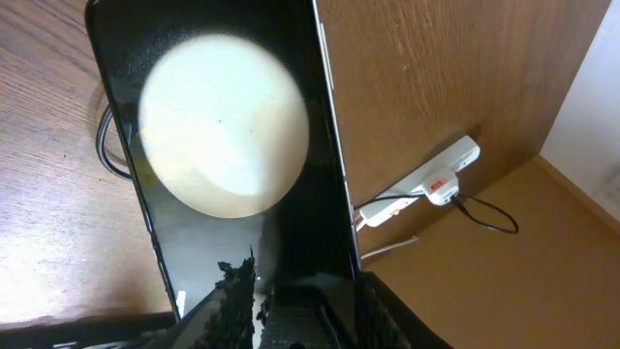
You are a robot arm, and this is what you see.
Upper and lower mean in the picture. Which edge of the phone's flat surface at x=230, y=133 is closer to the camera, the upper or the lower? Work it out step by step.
Normal (right, down, forward): [-0.06, 0.32, -0.95]
Result: The upper edge
